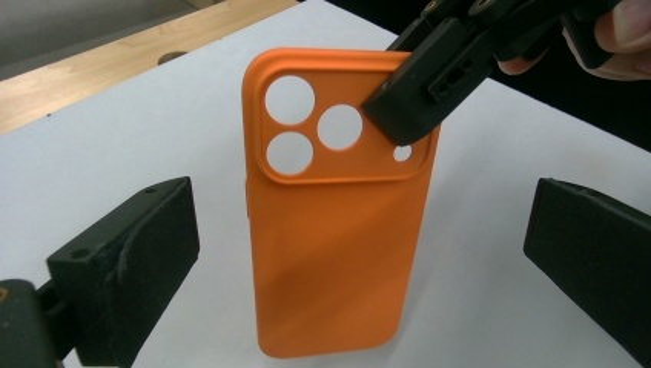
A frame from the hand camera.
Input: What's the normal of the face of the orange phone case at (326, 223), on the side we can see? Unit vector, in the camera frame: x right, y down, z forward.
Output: [0.20, 0.43, -0.88]
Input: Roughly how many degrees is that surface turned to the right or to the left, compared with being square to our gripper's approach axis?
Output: right by 12°
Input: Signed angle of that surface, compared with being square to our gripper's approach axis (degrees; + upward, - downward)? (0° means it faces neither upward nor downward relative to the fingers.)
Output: -8
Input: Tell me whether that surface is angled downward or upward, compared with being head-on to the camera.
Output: down
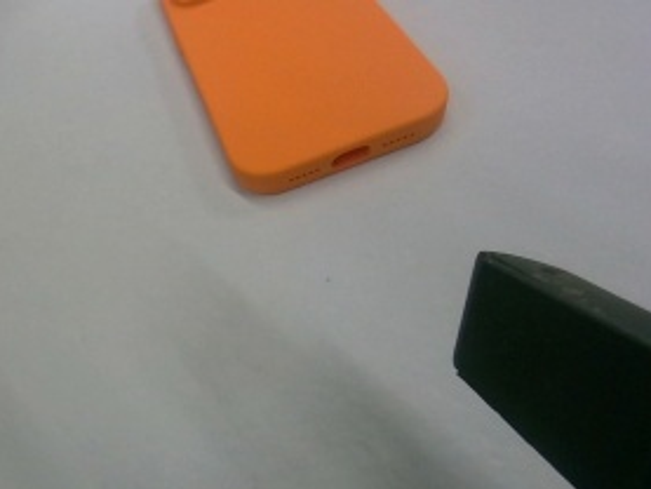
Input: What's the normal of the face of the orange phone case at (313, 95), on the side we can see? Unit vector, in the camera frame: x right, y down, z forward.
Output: [-0.02, -0.53, -0.85]
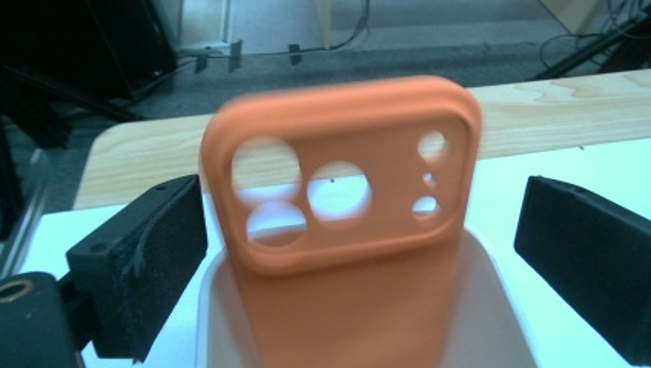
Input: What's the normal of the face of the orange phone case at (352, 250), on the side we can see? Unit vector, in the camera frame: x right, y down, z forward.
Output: [0.13, 0.52, -0.85]
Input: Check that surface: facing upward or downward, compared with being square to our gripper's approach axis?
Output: down
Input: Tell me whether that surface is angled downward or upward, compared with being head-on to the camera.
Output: down
